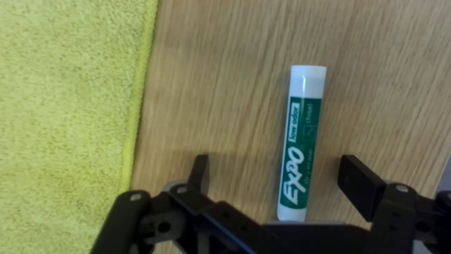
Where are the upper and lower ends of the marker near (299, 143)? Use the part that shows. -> (307, 65) and (292, 222)
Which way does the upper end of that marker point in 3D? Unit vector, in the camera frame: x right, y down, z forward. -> [0.05, -0.99, -0.17]
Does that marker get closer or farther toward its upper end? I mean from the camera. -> Closer.
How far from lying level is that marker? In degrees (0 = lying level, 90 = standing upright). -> 1 degree.
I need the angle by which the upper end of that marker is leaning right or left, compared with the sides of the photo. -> 6 degrees right.
